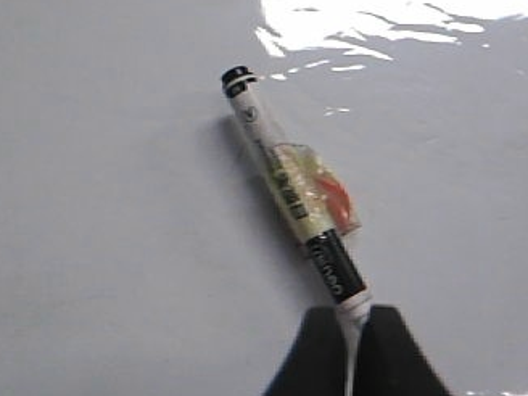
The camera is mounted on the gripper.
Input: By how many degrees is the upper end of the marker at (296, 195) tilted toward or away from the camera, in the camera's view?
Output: Away from the camera by 9 degrees.
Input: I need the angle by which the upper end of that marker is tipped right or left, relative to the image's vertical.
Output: Left by 29 degrees.
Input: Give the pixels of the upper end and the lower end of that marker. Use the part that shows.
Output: (228, 70) and (365, 322)
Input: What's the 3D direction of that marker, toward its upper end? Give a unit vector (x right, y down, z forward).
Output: [-0.47, -0.87, 0.17]
